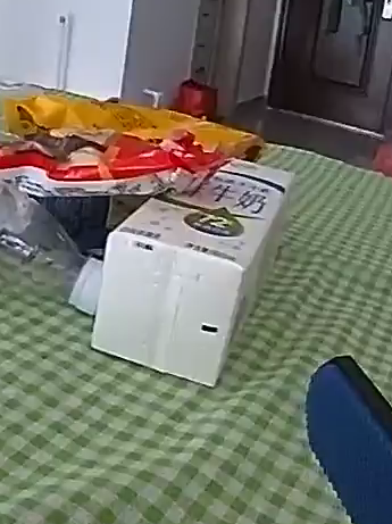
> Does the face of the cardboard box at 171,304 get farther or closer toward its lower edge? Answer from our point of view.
Farther
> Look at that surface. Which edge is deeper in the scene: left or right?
Left
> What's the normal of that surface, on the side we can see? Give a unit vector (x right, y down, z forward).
[-0.24, 0.33, -0.91]
